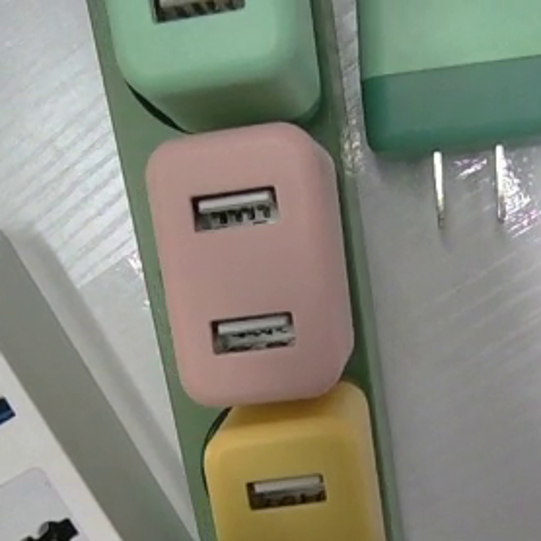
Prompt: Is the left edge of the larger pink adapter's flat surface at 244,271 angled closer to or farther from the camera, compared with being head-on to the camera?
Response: Farther from the camera

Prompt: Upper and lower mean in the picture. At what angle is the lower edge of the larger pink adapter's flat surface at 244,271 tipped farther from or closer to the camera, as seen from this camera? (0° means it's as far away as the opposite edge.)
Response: Farther from the camera by 3°

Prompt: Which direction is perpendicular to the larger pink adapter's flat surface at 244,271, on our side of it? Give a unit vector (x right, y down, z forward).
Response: (-0.14, 0.05, -0.99)

